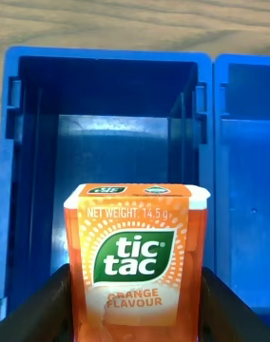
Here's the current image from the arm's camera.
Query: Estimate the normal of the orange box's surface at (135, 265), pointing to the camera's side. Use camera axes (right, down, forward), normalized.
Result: (0.01, 0.18, -0.98)
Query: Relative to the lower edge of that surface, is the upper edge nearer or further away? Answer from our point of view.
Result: Nearer
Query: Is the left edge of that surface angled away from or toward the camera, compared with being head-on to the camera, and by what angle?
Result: 0°
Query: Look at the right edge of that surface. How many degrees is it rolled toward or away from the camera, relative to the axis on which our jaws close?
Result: Away from the camera by 3°
